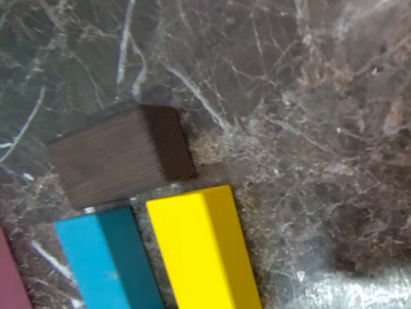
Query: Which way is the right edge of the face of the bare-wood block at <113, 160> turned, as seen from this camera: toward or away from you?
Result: Toward.
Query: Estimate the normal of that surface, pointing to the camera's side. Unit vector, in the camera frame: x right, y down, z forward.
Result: x=-0.72, y=0.13, z=-0.68
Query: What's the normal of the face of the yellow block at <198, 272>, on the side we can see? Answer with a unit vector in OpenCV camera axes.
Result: x=-0.72, y=0.14, z=-0.69
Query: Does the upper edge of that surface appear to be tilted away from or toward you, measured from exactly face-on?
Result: Toward.
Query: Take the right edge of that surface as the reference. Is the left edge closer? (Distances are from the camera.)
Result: No.
